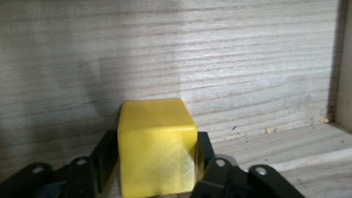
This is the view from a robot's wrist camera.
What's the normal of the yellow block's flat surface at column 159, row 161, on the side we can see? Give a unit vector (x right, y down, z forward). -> [0.16, 0.36, -0.92]
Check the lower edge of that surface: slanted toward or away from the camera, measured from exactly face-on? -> away
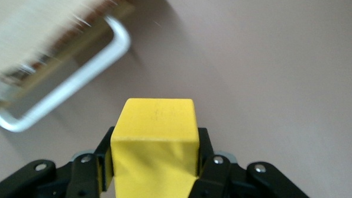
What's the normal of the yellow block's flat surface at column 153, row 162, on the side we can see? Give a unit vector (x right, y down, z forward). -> [0.04, 0.52, -0.85]
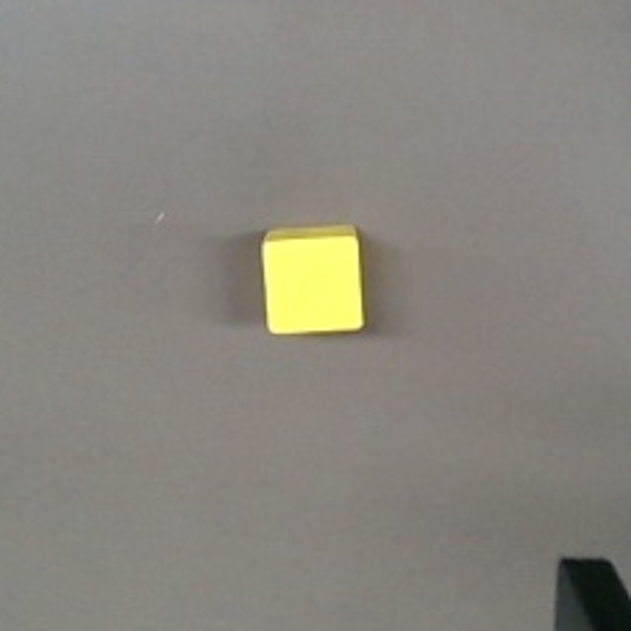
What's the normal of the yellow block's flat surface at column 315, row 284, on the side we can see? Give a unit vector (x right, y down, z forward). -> [-0.02, 0.20, -0.98]
